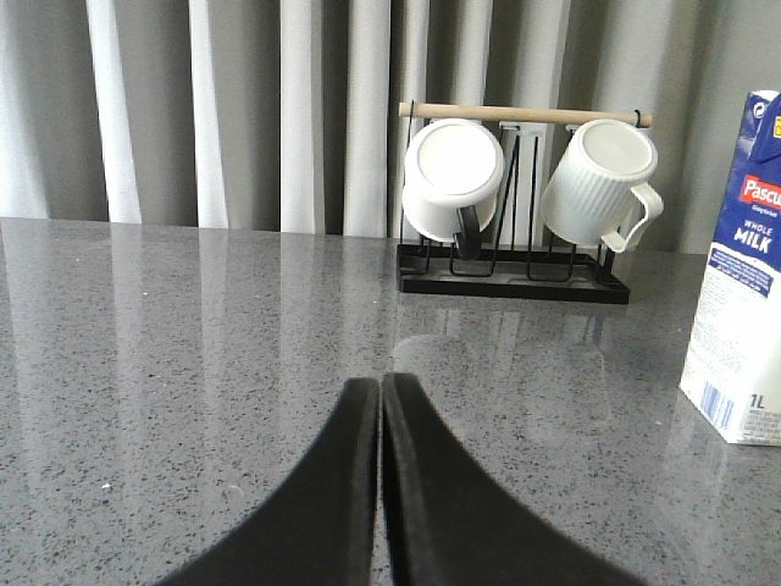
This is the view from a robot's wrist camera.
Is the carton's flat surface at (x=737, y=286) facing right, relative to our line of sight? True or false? false
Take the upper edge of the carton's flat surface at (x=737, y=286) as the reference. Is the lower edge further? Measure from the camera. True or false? false
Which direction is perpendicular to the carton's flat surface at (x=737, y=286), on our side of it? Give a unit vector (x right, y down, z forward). (-0.99, -0.11, -0.09)
